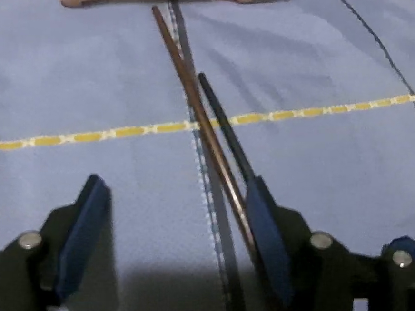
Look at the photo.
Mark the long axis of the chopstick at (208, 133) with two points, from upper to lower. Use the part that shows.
(153, 6) and (259, 261)
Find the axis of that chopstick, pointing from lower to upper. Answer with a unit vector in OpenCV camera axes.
(-0.35, -0.88, 0.32)
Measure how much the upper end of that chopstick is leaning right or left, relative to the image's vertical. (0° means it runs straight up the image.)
Left by 22 deg
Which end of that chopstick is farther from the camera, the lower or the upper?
The upper end
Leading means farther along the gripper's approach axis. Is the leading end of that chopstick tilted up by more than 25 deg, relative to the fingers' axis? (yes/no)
Yes
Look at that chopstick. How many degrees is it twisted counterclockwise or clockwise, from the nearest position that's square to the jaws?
Counterclockwise by 25 deg
